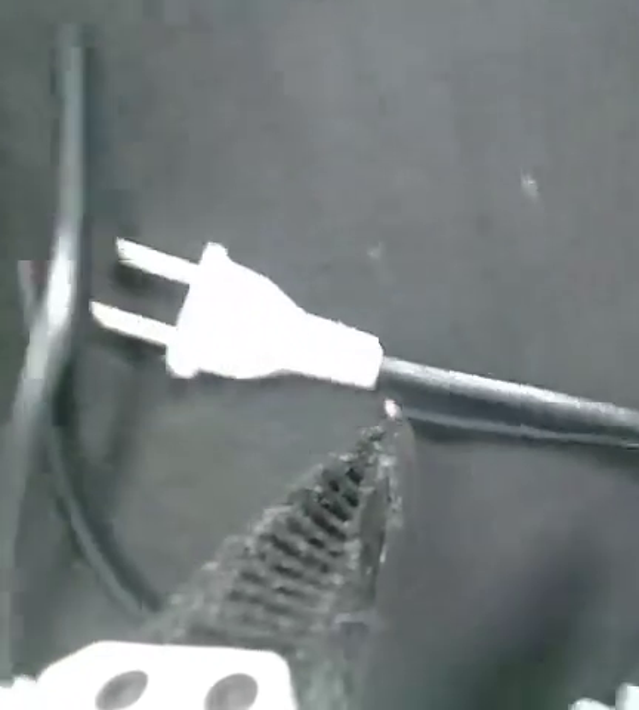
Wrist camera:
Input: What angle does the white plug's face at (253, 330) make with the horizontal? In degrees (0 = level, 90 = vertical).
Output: 1°
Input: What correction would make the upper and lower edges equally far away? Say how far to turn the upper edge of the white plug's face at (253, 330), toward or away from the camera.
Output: turn it toward the camera by 2°
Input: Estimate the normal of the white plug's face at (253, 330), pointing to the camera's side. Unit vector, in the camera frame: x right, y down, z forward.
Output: x=0.09, y=-0.01, z=-1.00
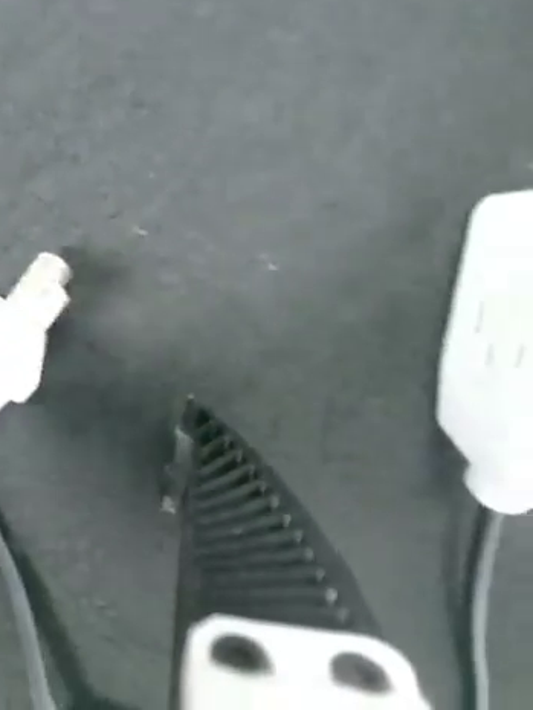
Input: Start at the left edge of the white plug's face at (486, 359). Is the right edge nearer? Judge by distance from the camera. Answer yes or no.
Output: yes
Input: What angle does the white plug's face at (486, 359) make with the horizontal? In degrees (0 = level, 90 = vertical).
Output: 87°
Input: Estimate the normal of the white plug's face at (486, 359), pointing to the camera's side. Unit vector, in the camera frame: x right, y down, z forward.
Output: x=-0.94, y=0.06, z=-0.32
